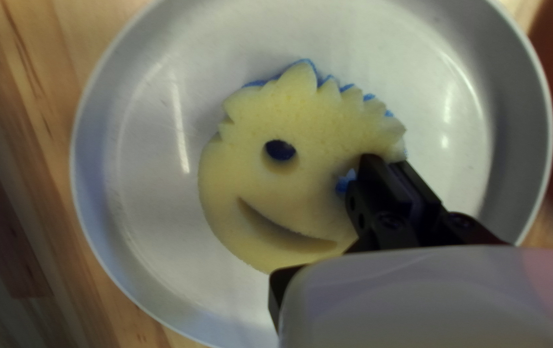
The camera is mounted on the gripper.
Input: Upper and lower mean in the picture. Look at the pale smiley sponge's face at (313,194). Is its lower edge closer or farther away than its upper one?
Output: Farther away
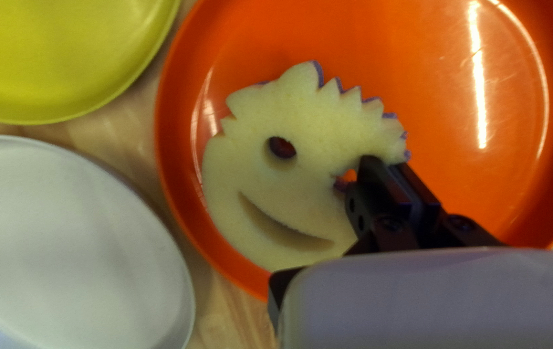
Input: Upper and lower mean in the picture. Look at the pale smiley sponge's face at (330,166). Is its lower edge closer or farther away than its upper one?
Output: Farther away
